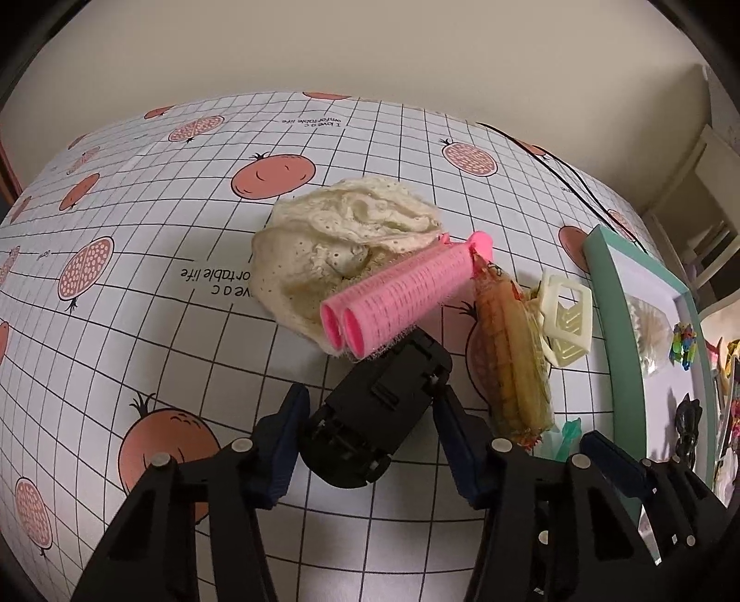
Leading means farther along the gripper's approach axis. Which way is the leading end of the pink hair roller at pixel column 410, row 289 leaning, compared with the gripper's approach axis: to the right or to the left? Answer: right
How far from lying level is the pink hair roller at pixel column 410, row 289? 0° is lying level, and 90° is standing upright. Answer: 14 deg
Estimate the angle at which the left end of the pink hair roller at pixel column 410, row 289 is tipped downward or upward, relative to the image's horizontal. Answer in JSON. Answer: {"direction": "down", "degrees": 32}
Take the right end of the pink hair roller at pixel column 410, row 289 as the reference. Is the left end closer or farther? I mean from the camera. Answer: closer
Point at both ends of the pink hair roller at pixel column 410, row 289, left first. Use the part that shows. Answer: column 328, row 340 and column 490, row 238
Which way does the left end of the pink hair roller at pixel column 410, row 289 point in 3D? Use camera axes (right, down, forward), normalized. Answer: (-0.68, 0.40, -0.61)
